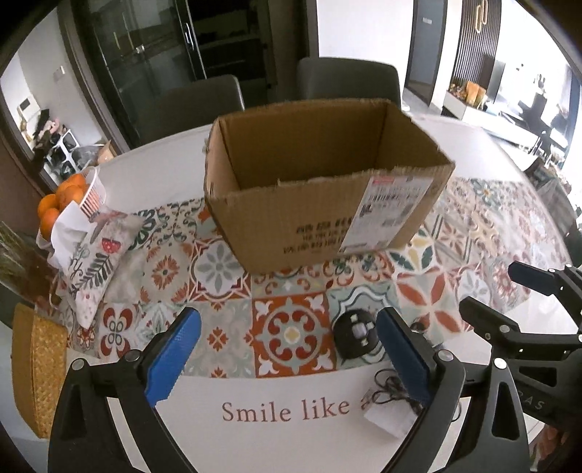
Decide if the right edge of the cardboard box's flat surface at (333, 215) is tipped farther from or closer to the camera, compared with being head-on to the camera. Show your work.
Normal (right, down, forward): (0.18, 0.83, -0.53)
Result: farther from the camera
